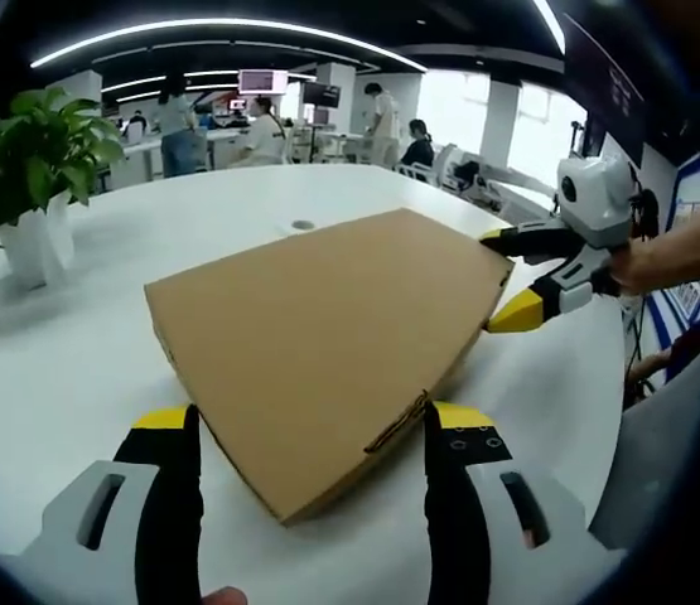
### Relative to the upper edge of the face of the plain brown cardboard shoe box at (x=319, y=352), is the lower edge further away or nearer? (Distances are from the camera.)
Nearer.

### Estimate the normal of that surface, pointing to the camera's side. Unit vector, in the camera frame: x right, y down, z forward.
x=0.17, y=-0.76, z=-0.63

